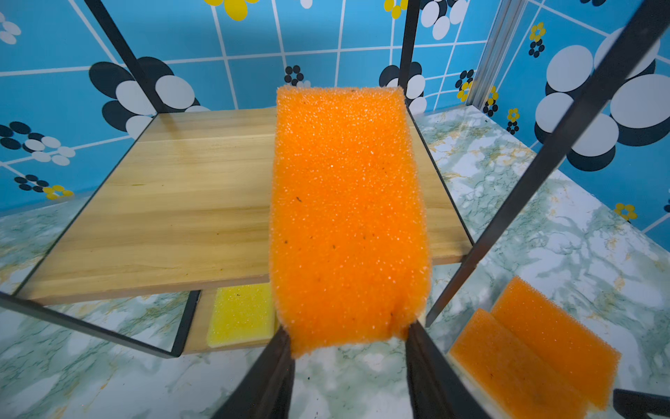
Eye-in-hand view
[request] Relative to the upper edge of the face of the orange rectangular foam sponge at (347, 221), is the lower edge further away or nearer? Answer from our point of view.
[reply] nearer
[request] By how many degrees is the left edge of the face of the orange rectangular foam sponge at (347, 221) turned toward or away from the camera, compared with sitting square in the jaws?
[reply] toward the camera by 5 degrees
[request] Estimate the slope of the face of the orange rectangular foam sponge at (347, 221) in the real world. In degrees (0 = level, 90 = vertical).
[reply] 18 degrees
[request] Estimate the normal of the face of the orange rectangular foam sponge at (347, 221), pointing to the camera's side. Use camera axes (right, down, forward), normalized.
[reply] [0.04, -0.37, -0.93]
